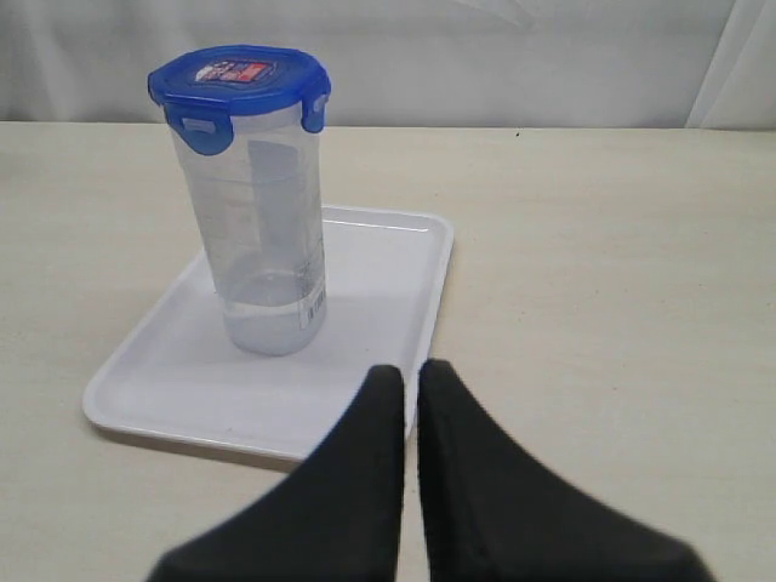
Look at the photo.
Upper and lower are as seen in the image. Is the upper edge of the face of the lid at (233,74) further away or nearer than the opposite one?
Further away.
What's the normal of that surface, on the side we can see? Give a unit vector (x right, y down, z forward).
[0.01, -0.77, -0.64]
